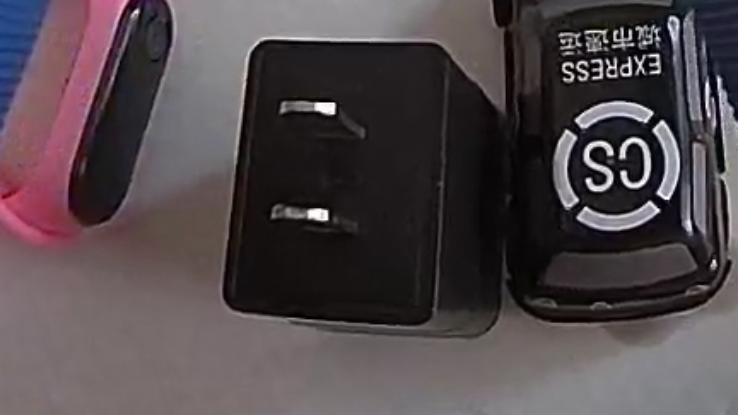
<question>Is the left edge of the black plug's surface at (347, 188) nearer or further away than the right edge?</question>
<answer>Further away.</answer>
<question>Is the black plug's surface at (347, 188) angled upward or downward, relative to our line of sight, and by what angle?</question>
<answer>Up by 8 degrees.</answer>
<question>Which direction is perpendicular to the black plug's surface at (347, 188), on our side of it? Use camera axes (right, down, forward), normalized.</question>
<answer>(-0.16, -0.13, -0.98)</answer>
